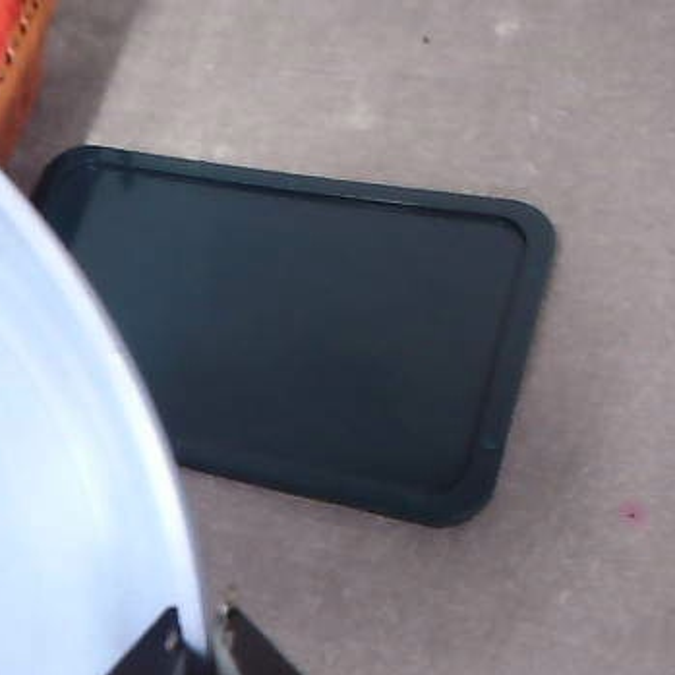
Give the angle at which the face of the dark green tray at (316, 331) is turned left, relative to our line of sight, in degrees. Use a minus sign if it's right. 6
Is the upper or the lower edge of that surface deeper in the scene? the upper edge
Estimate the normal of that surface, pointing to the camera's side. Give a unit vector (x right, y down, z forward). x=-0.08, y=-0.49, z=-0.87
